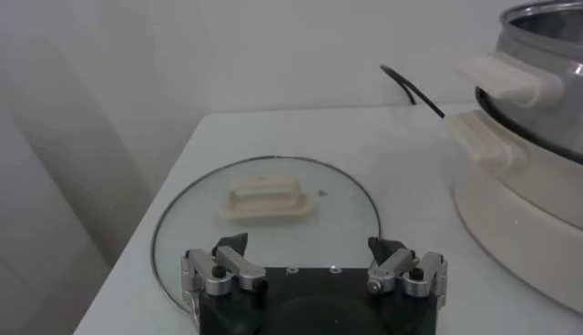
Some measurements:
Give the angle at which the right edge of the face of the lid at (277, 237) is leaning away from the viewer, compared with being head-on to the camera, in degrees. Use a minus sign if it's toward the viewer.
-8

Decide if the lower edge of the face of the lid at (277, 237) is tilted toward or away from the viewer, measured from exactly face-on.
Toward.

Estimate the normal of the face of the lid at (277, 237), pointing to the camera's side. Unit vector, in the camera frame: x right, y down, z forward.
(-0.07, -0.79, -0.60)

